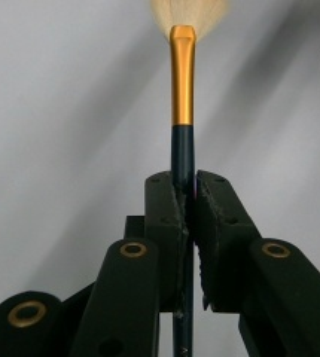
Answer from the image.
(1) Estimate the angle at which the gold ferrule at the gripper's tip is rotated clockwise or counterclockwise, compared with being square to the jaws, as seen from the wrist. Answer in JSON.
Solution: {"direction": "clockwise", "degrees": 1}
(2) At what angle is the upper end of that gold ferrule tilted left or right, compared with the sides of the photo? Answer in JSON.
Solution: {"direction": "right", "degrees": 1}
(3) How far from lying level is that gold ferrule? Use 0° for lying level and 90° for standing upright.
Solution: 15 deg
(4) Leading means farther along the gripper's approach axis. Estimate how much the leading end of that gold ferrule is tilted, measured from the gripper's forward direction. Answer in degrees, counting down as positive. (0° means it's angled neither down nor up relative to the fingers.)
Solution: -70
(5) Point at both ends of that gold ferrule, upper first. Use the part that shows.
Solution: 183,25 and 181,124
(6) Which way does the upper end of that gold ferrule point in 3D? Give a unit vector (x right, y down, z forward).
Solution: [0.02, -1.00, 0.04]
